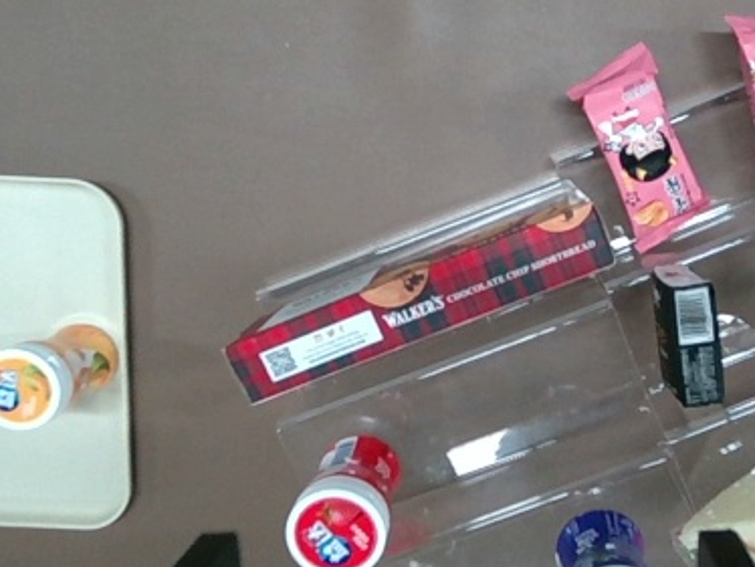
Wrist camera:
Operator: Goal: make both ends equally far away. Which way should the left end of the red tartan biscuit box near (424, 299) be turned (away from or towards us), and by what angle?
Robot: Turn it 10 degrees towards us
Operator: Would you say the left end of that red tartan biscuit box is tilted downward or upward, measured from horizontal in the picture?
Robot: Downward
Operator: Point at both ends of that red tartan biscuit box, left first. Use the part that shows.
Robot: (233, 373) and (603, 229)
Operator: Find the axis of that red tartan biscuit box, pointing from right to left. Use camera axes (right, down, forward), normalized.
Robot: [-0.91, 0.36, 0.22]
